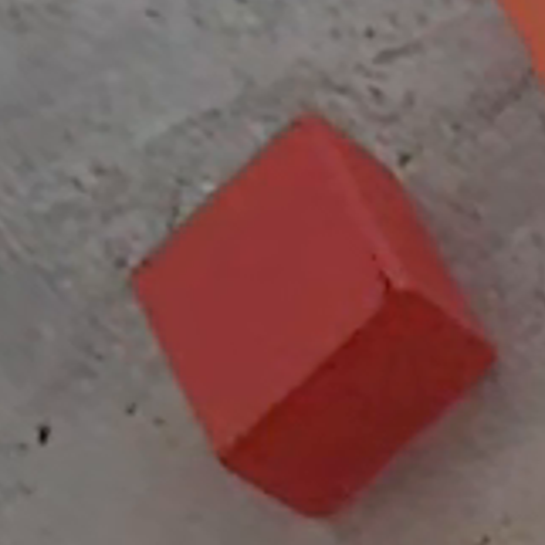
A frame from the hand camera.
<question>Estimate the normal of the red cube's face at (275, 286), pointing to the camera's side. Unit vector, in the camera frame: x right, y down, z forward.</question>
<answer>[-0.66, -0.46, -0.59]</answer>
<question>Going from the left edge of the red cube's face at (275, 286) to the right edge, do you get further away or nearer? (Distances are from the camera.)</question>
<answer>nearer</answer>
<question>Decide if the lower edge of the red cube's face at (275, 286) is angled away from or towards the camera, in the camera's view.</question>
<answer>towards</answer>
